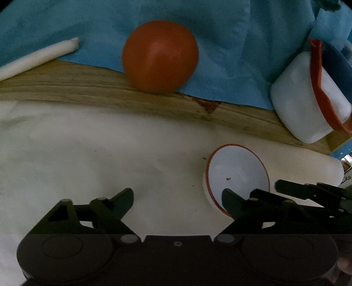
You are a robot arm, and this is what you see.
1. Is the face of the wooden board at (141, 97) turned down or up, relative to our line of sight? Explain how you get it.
Normal (right, down, forward): x=0.24, y=-0.42, z=-0.88
Result: up
